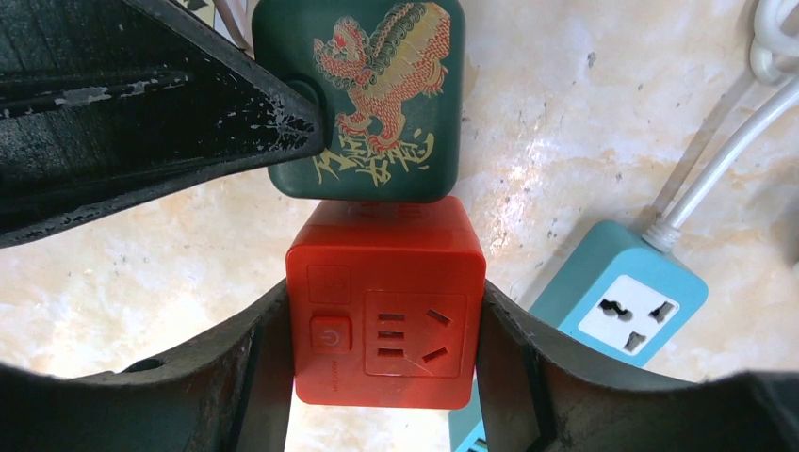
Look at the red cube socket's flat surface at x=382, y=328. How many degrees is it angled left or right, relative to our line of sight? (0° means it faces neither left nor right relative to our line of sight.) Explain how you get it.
Normal (right, down, forward): (0.00, 0.32, -0.95)
Result: 3 deg left
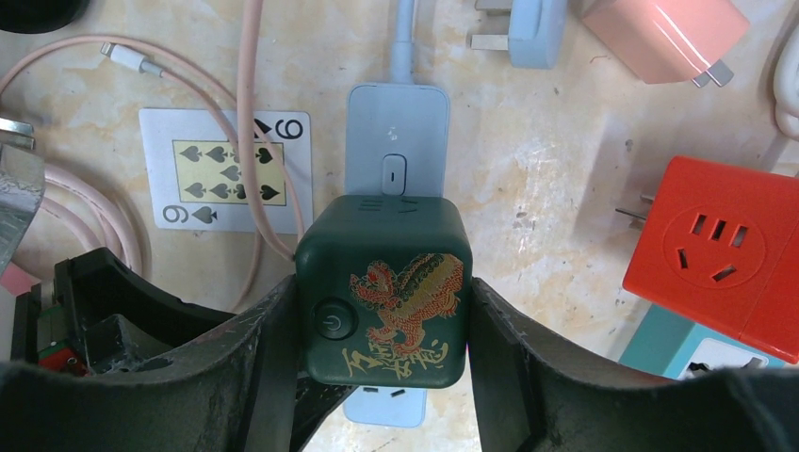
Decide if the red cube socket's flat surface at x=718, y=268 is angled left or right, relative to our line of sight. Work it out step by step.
Normal (right, down, forward): (-0.77, 0.02, -0.64)
Result: Left
